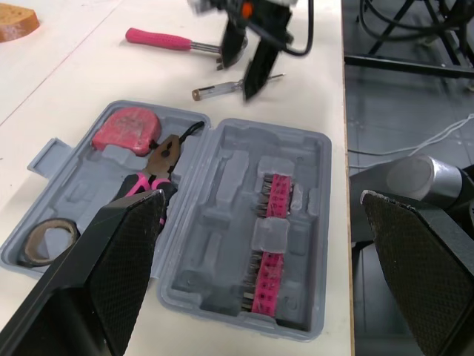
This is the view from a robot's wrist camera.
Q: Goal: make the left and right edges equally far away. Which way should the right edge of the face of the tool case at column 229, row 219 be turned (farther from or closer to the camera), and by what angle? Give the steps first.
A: Normal (right, down, forward): x=0.03, y=-0.57, z=-0.82
Result: 0 deg
